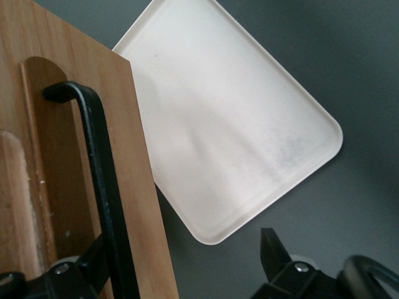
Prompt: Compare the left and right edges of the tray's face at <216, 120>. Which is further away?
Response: Left.

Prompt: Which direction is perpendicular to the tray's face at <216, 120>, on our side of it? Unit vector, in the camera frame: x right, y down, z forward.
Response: [-0.35, 0.00, -0.94]

